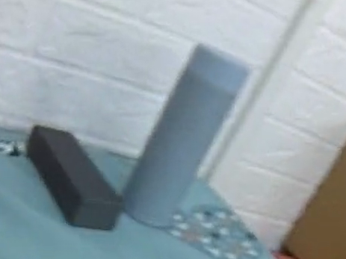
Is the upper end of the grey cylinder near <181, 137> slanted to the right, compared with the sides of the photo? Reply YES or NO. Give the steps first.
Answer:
Ends: upper <221, 53>; lower <142, 222>
Result: YES
